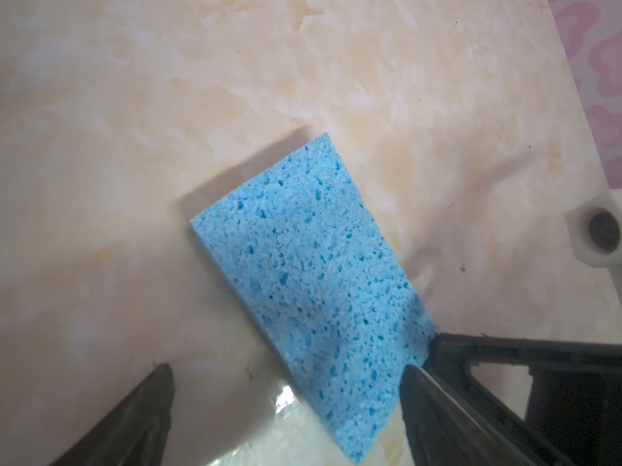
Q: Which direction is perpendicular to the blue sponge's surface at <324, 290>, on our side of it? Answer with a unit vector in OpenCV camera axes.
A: (0.49, -0.10, -0.86)
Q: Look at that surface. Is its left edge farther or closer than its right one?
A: Closer
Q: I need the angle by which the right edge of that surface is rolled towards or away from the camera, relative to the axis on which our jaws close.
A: Away by 24°
